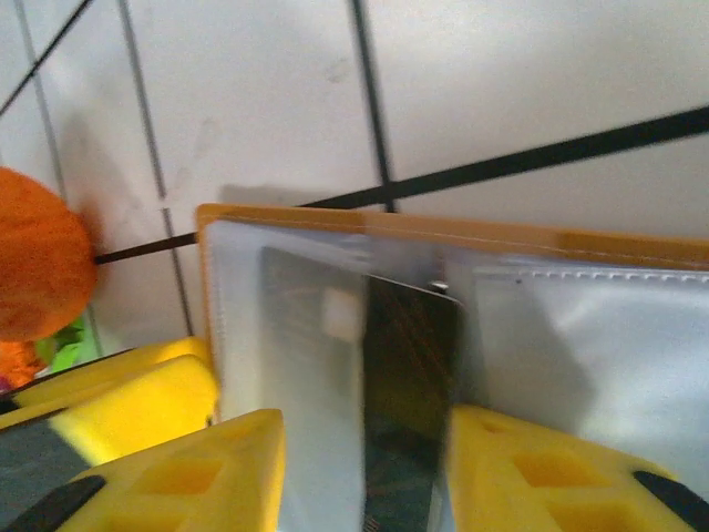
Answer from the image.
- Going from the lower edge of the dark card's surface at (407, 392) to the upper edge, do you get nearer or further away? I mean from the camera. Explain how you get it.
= Normal (right, down, forward): (-0.67, 0.18, -0.72)
Result: Nearer.
